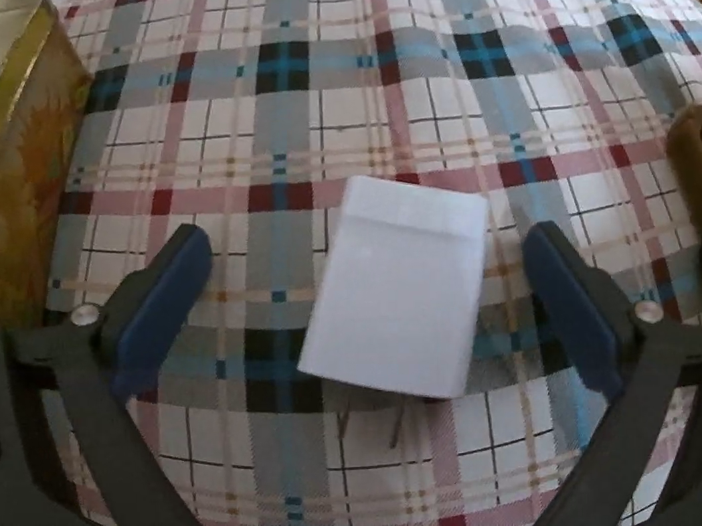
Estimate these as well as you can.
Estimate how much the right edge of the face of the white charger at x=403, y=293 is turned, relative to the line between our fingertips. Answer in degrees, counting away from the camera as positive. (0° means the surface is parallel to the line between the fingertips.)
-1
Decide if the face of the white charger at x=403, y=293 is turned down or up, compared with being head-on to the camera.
Up
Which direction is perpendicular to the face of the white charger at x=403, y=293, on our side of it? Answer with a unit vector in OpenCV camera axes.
(-0.03, -0.22, -0.97)
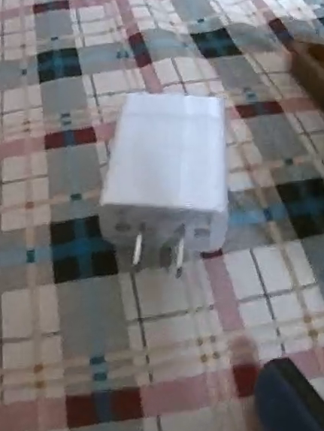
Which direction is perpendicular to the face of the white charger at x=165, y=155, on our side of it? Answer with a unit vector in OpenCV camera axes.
(0.01, -0.57, -0.82)
